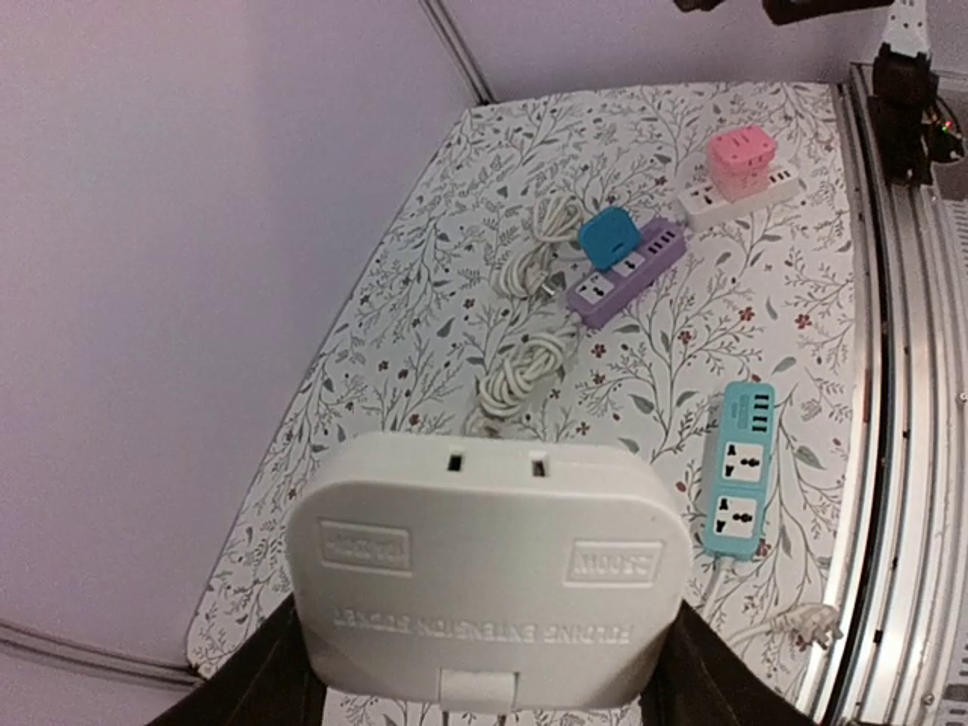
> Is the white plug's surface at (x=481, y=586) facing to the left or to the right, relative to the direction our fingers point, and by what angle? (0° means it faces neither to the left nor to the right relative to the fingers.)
To the left by 2 degrees.
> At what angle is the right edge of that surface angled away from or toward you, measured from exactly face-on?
Toward me by 3 degrees.
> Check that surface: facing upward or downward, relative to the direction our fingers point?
Upward.
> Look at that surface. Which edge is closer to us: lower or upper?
The upper edge.
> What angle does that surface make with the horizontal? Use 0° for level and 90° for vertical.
51 degrees.
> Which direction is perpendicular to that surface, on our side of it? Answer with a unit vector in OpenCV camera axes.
x=-0.04, y=0.26, z=-0.97
